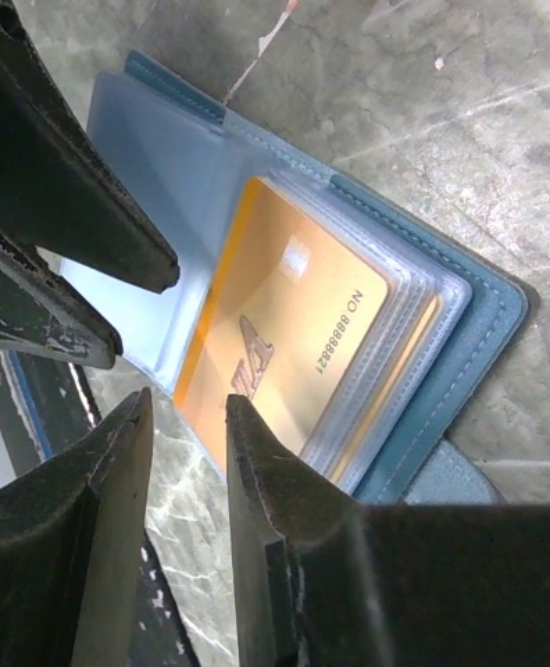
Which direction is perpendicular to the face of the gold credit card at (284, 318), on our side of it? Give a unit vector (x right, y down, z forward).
x=-0.70, y=0.15, z=-0.70
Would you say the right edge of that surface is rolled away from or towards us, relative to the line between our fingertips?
Towards us
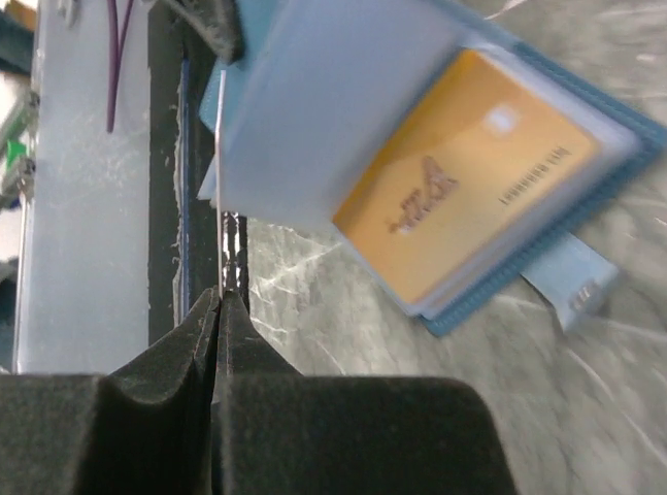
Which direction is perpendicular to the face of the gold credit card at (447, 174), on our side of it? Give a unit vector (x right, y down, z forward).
x=-0.64, y=-0.13, z=-0.76
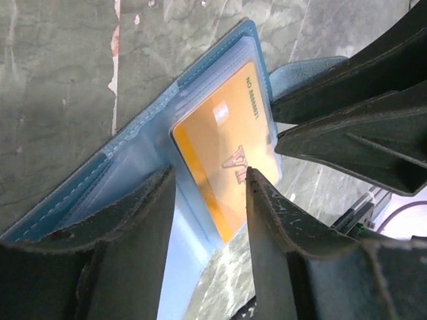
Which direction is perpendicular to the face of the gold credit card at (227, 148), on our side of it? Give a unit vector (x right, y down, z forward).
x=0.70, y=0.30, z=-0.65
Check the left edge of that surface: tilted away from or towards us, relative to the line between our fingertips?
Towards us
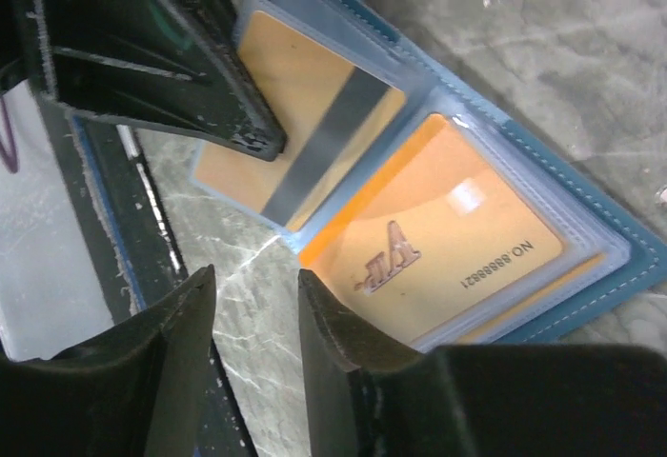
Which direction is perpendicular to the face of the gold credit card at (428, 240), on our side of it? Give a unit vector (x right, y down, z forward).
x=-0.53, y=0.24, z=-0.81
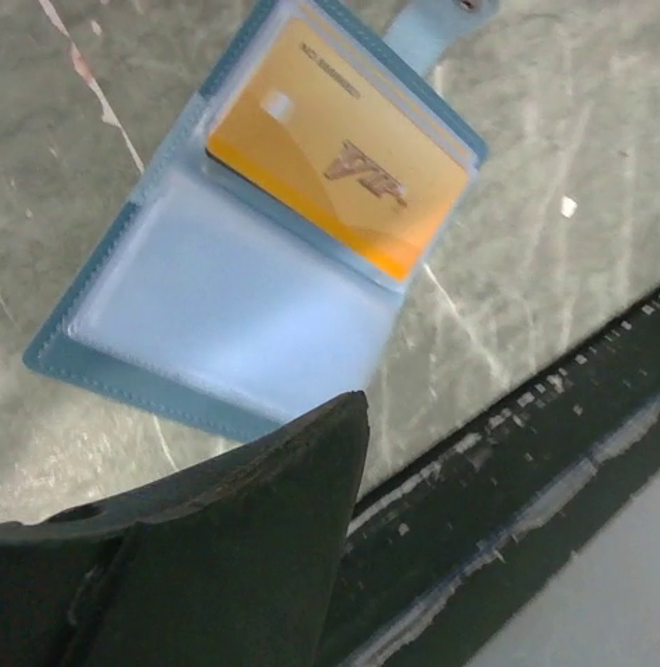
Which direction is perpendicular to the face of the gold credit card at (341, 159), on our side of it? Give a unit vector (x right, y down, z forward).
x=0.34, y=0.24, z=-0.91
